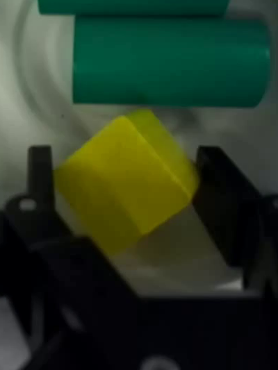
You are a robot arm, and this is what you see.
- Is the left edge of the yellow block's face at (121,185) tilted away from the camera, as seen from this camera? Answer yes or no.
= yes
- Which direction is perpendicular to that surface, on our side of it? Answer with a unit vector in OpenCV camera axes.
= [-0.13, 0.20, -0.97]
